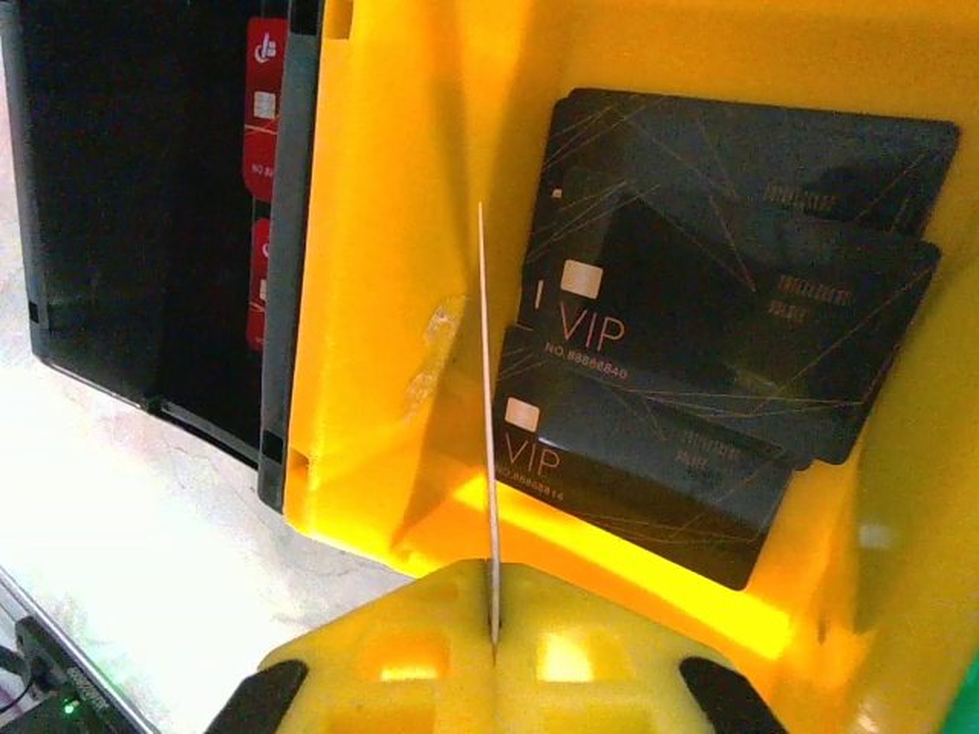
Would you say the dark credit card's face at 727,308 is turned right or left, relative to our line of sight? Left
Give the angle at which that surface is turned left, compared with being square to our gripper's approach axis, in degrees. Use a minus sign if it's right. 32
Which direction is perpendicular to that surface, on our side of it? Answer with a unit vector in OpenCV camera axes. (-0.52, 0.22, -0.83)
